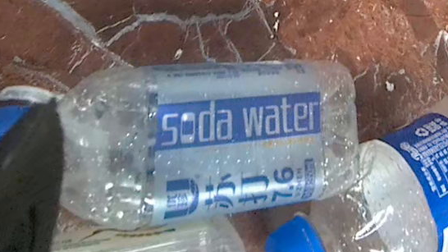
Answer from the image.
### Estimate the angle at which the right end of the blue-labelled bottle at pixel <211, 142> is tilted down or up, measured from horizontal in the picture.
6 degrees up

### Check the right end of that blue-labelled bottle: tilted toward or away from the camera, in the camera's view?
Away from the camera

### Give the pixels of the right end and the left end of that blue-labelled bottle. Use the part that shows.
<357, 125> and <53, 160>

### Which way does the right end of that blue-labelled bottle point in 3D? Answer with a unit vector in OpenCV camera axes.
[0.95, -0.06, 0.30]

